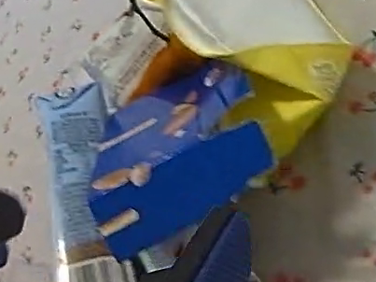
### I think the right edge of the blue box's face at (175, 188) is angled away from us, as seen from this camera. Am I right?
no

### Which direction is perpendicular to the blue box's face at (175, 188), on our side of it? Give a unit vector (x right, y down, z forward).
[-0.25, -0.11, -0.96]

